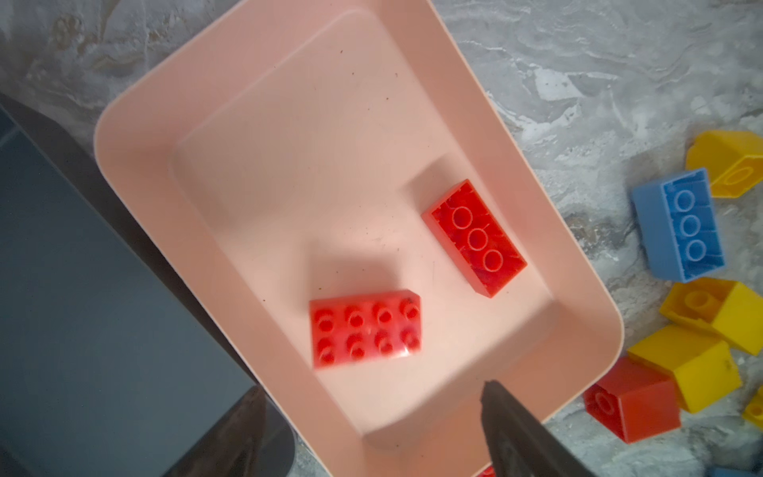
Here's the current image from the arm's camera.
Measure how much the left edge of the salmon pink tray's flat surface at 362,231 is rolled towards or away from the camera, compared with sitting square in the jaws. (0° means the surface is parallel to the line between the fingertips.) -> towards the camera by 2 degrees
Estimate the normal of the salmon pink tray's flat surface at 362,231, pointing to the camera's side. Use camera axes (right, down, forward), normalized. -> (0.08, 0.04, -1.00)
